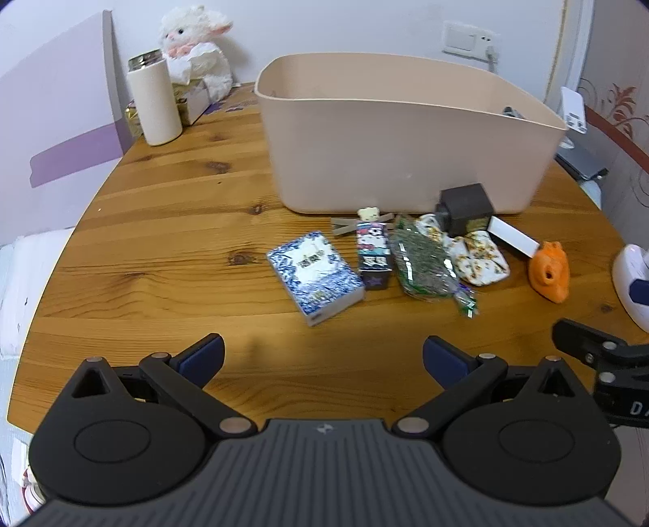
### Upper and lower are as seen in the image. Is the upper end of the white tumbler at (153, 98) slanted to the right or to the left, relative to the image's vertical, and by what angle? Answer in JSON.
{"direction": "left", "degrees": 14}

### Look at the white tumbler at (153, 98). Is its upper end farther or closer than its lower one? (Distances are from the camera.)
Closer

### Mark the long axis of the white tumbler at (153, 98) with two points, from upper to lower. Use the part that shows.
(143, 53) and (166, 142)

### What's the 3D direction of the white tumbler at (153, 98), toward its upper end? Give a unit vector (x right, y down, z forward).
x=0.01, y=-0.63, z=-0.77

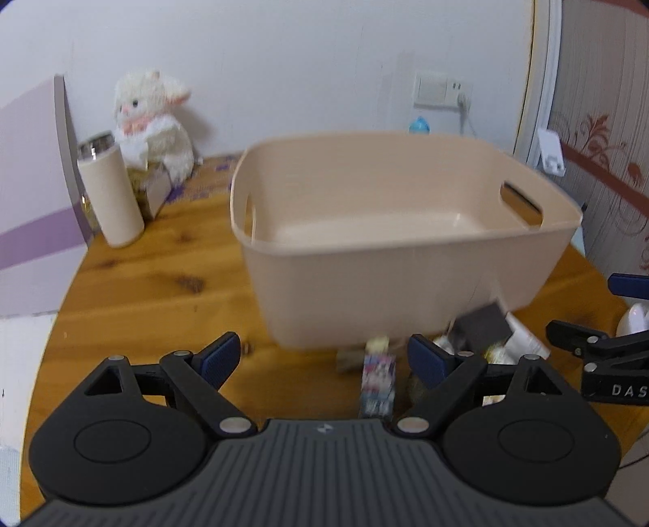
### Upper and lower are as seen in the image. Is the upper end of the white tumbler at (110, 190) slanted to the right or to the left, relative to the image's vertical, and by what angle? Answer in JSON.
{"direction": "left", "degrees": 20}

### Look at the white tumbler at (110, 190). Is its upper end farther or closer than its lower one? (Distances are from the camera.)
Closer

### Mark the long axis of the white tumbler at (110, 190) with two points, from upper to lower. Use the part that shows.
(93, 137) and (131, 242)

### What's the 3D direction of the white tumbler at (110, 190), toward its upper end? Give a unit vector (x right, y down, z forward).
x=-0.02, y=-0.75, z=-0.66

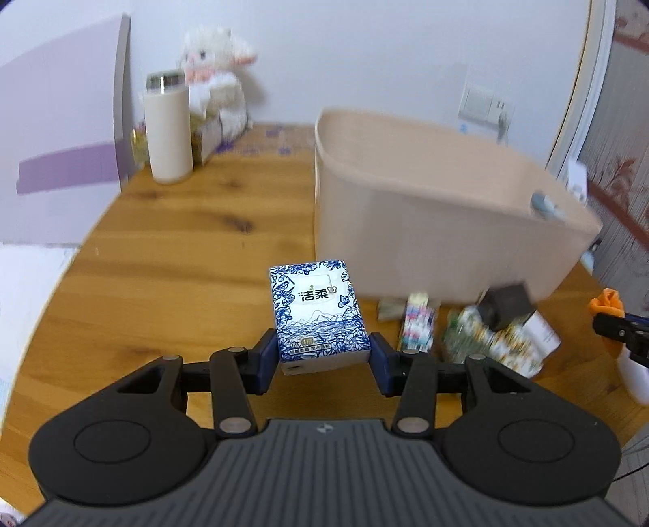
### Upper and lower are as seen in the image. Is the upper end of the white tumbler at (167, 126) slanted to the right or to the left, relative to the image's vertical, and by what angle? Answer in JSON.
{"direction": "left", "degrees": 7}

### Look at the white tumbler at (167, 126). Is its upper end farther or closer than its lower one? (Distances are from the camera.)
Closer

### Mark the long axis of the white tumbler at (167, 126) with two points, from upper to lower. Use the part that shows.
(162, 71) and (176, 182)

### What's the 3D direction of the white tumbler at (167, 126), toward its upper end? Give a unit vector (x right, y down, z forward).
x=0.09, y=-0.72, z=-0.68

